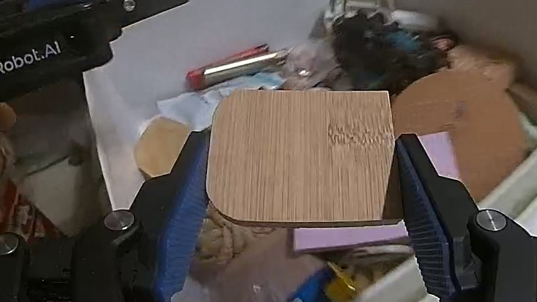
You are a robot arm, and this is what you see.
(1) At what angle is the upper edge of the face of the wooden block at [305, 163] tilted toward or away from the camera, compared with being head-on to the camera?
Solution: 20° away from the camera
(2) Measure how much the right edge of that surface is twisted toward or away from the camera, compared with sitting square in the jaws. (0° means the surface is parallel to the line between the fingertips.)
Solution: 2° away from the camera
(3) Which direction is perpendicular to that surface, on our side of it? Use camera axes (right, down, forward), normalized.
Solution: [-0.03, -0.37, -0.93]
